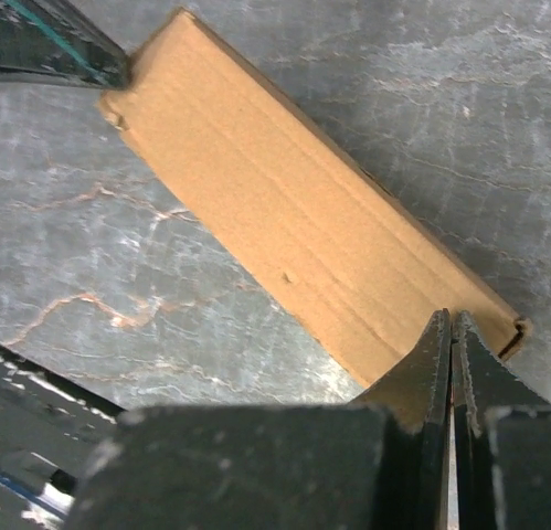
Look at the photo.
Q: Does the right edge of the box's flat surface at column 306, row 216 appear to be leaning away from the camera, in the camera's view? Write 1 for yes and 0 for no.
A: 0
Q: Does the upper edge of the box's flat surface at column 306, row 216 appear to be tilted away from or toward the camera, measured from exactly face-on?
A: away
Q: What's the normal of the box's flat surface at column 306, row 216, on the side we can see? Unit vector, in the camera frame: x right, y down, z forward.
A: x=-0.49, y=-0.10, z=-0.87
